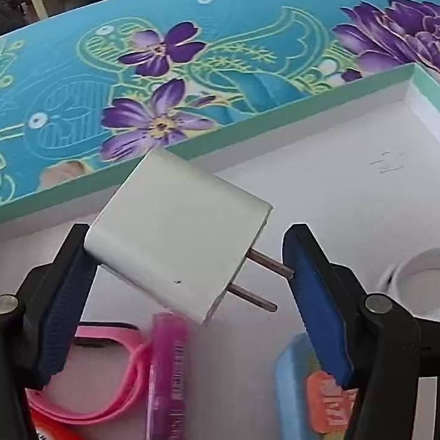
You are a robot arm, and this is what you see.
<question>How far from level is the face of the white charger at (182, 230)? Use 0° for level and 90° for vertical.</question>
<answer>8°.</answer>
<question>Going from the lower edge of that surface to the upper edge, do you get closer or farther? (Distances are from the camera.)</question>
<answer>Farther.</answer>
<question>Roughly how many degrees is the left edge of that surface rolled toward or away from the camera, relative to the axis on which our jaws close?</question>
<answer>Away by 2°.</answer>
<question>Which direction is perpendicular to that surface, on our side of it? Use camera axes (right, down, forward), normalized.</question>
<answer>x=0.05, y=-0.36, z=-0.93</answer>
